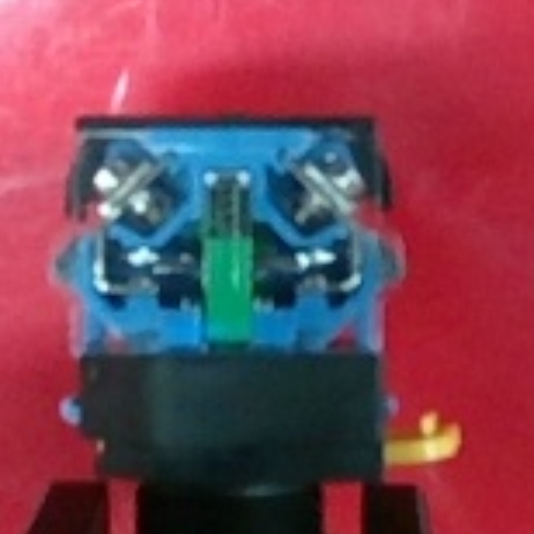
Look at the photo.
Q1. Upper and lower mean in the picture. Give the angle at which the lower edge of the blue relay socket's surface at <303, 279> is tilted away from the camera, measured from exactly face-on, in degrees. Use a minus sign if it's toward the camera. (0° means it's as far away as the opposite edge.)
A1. -4

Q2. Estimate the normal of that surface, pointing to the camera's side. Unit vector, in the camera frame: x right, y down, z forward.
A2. [0.02, -0.08, -1.00]

